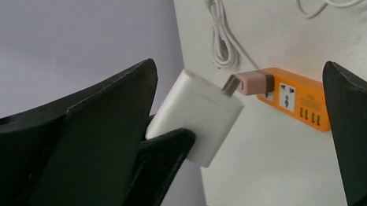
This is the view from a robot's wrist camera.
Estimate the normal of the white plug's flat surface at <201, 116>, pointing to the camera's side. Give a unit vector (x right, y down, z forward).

x=0.00, y=0.26, z=-0.97

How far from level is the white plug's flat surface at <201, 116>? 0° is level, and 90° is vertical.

71°

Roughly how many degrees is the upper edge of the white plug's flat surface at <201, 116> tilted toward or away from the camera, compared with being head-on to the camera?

toward by 17°

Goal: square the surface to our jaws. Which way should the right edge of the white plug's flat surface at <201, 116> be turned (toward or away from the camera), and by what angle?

turn it toward the camera by 12°

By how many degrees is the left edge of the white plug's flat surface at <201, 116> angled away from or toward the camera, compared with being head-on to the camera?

toward by 3°

